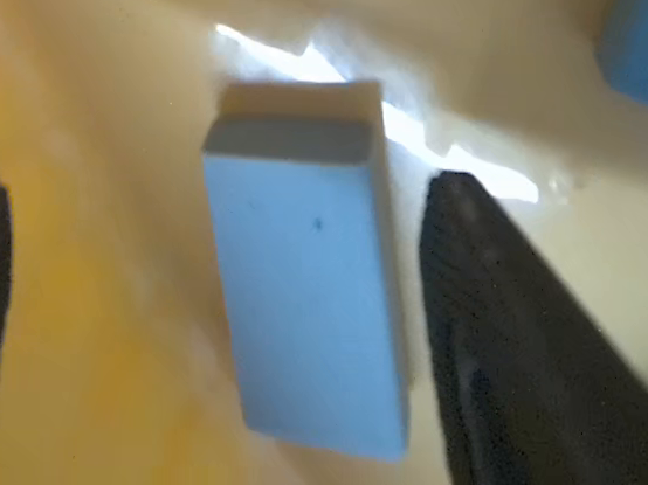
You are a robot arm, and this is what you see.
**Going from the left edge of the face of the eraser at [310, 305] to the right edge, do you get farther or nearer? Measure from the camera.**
Nearer

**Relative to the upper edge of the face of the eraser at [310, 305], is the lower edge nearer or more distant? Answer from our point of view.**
More distant

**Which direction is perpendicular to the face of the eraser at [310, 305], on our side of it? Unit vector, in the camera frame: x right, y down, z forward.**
[-0.17, 0.64, -0.75]

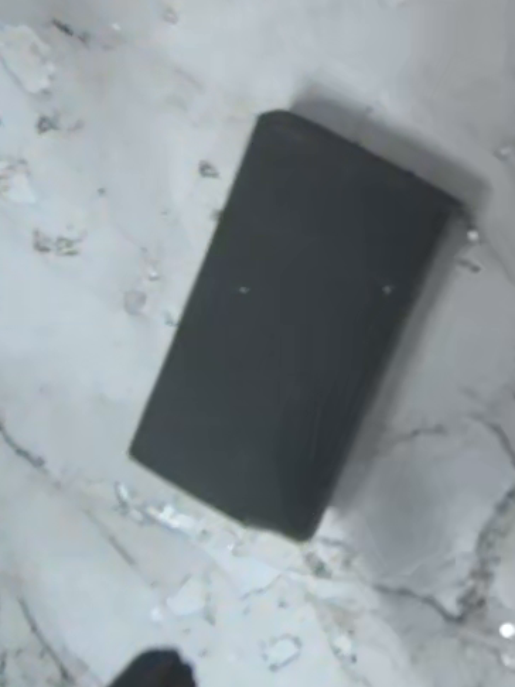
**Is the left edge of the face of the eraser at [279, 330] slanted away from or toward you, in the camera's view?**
Away

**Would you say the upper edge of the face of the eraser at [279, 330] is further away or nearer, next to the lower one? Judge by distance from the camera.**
Nearer

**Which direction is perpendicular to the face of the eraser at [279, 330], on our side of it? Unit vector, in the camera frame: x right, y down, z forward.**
[-0.34, 0.29, -0.89]

